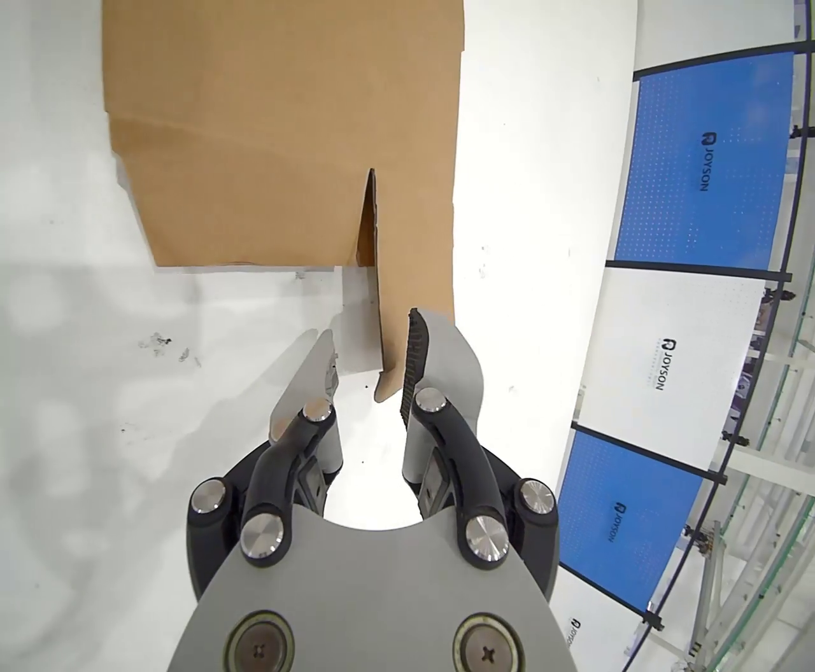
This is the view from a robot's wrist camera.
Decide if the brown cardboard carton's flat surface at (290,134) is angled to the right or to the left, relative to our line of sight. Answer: right
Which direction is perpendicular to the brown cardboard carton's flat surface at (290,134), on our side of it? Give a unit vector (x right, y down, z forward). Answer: x=0.69, y=0.22, z=-0.69
